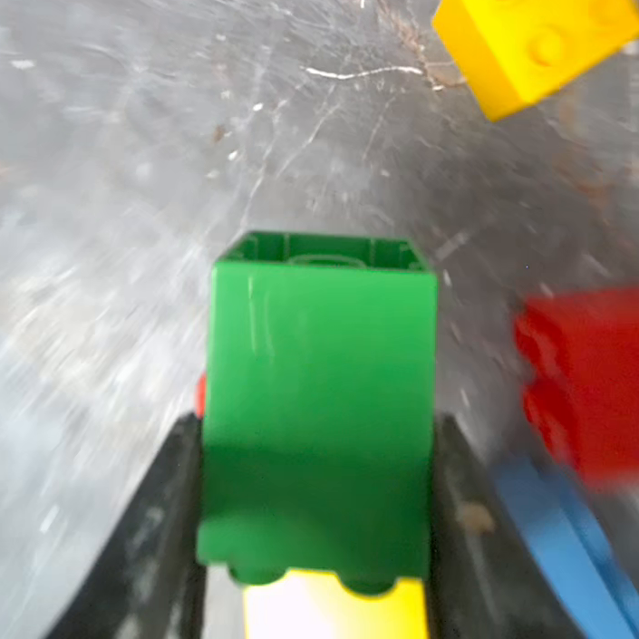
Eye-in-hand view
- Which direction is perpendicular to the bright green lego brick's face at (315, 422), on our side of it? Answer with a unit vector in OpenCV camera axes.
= [-0.03, 0.24, -0.97]
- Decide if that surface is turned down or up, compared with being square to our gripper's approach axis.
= up
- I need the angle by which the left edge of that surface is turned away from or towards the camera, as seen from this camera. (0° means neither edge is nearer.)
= away by 2 degrees
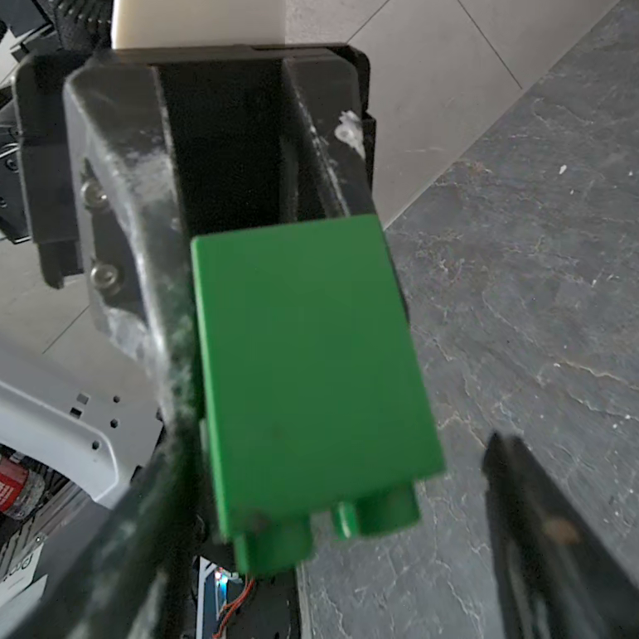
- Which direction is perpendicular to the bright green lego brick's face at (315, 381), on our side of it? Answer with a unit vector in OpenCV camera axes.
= [0.04, -0.28, -0.96]
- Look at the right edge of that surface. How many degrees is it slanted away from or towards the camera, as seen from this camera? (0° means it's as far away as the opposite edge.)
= away by 2 degrees
